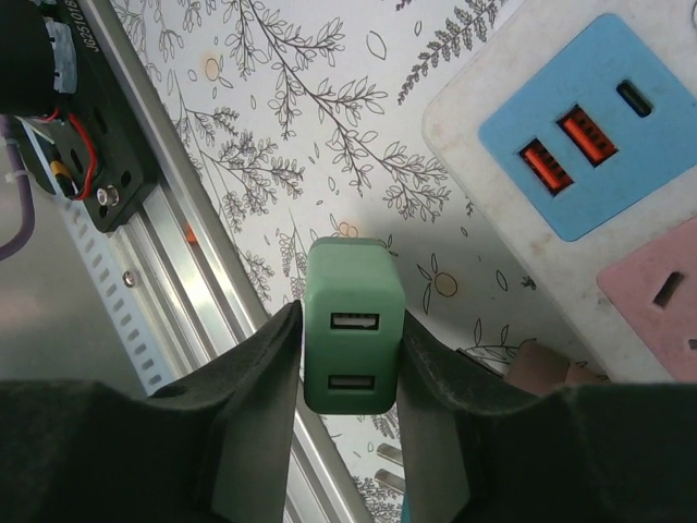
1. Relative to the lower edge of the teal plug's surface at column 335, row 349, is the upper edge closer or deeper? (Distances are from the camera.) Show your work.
Normal (right, down, forward): x=0.05, y=0.36, z=-0.93
Result: Closer.
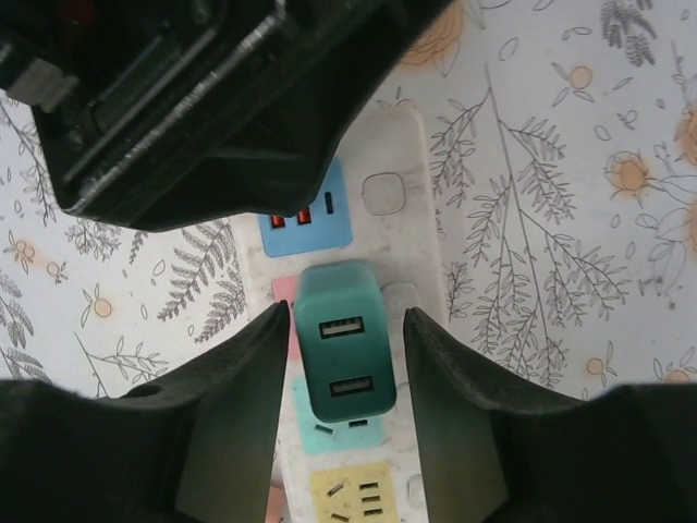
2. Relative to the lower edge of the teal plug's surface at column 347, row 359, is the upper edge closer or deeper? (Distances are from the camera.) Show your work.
Normal (right, down, forward): x=0.03, y=0.14, z=-0.99
Result: Closer.
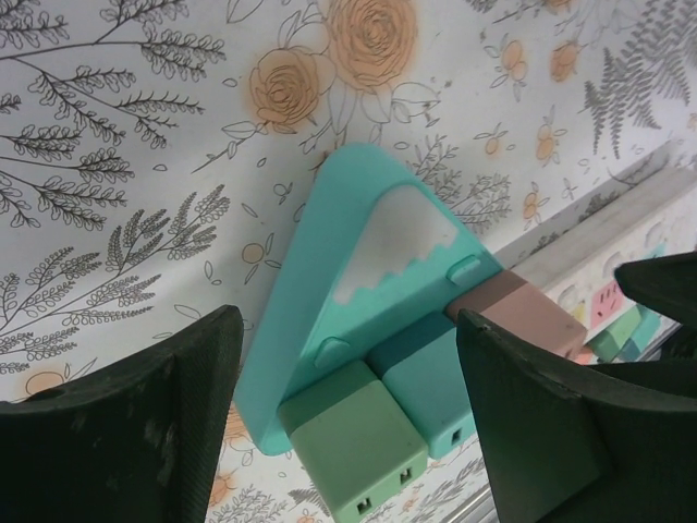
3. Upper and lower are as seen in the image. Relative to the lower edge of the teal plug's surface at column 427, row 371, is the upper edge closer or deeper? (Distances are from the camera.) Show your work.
Normal (right, down, forward): x=-0.01, y=-0.53, z=-0.84
Result: Deeper.
